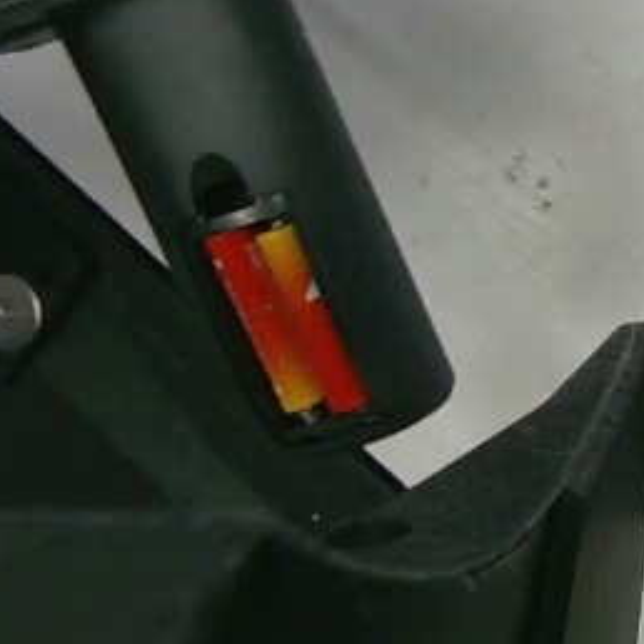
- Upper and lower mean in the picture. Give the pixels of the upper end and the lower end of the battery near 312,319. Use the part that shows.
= 272,224 and 352,413
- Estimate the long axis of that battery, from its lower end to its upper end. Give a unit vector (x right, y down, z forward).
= x=-0.37, y=-0.91, z=-0.19
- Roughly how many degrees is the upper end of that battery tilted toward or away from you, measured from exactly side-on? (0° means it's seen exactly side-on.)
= 10 degrees toward
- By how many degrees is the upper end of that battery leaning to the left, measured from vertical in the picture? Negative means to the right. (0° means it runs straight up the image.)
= 23
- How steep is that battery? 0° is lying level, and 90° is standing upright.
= 13 degrees
